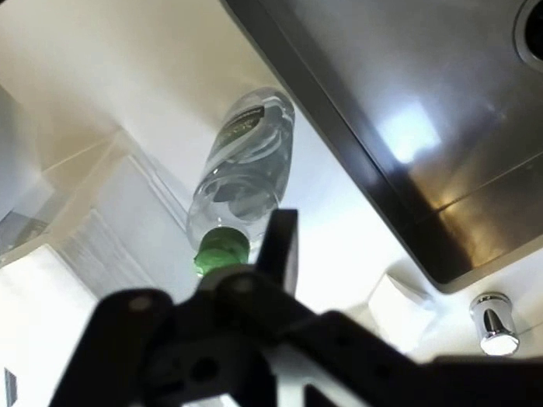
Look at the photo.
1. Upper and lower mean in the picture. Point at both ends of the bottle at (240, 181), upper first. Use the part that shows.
(269, 88) and (209, 277)
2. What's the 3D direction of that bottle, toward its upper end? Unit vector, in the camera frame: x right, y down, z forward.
[0.14, -0.64, 0.76]
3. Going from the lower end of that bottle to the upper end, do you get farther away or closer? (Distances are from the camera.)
farther away
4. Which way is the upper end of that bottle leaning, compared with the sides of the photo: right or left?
right
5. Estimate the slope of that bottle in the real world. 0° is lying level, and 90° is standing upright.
77 degrees
